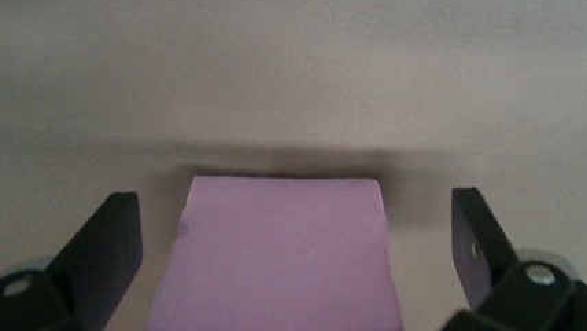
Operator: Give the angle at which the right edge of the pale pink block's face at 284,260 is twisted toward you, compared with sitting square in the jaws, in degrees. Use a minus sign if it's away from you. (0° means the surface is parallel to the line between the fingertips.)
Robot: -3
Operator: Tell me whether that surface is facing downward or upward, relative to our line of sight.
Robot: Upward.
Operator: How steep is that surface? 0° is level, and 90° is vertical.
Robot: 87 degrees.
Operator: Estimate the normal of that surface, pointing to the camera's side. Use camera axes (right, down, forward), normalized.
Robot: (0.01, -0.83, -0.56)
